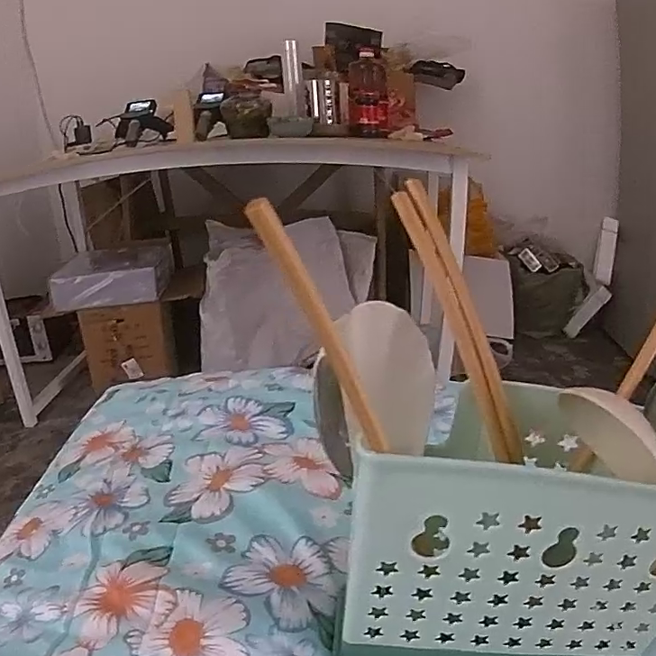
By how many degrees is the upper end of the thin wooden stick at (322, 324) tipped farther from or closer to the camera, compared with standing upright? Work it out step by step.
Ends: upper (254, 199); lower (382, 453)
Axis, lower to upper (right, down, forward): (-0.36, -0.76, -0.54)
Up: (0.04, -0.92, -0.39)
Result: closer to the camera by 13°
